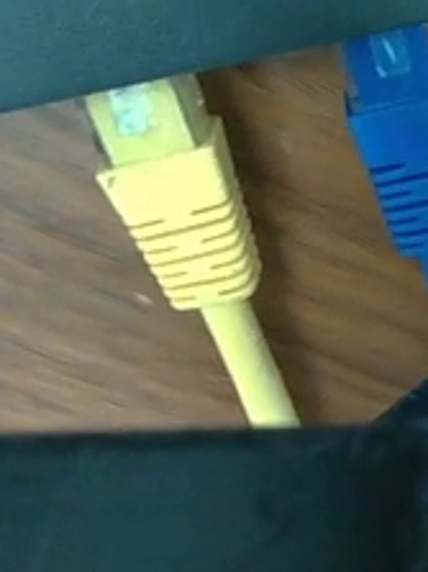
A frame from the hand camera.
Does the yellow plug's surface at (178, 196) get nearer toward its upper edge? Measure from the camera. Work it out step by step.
Normal (right, down, forward): [0.01, 0.61, -0.80]
Result: Yes
